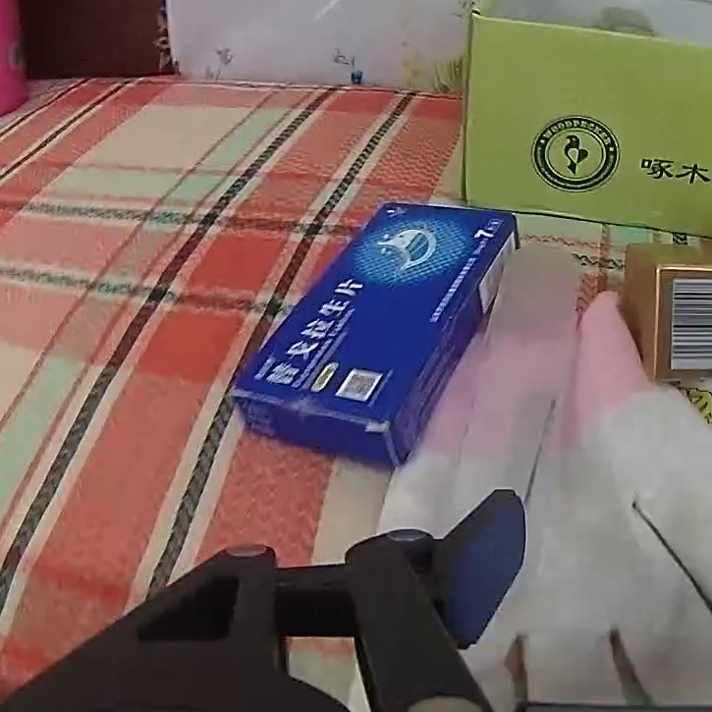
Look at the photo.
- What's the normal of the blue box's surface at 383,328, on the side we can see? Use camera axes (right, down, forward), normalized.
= [-0.20, -0.73, -0.65]
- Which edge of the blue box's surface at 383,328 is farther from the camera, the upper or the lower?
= the upper edge
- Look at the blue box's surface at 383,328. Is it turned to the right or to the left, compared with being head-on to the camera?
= to the left
